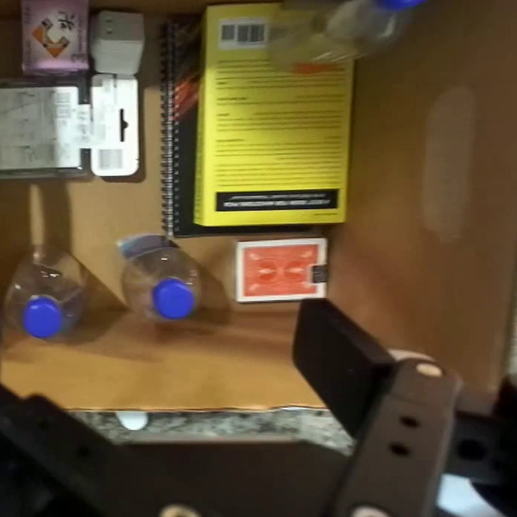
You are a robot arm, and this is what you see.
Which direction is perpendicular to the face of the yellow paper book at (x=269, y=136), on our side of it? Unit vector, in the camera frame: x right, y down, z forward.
x=0.31, y=0.17, z=-0.94
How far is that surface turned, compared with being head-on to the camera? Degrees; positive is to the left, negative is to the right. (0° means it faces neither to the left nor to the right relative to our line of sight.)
-19
